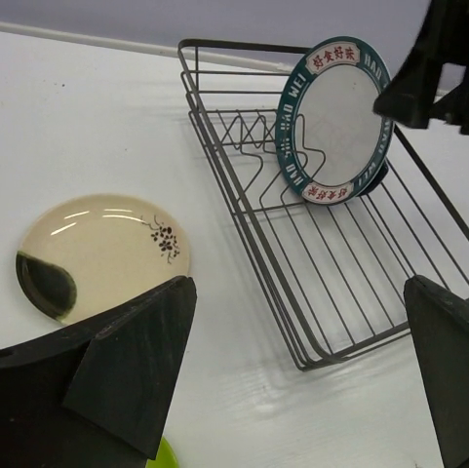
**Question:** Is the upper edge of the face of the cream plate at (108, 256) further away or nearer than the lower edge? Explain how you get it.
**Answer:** Normal (right, down, forward): [0.22, -0.52, -0.83]
Result: Further away.

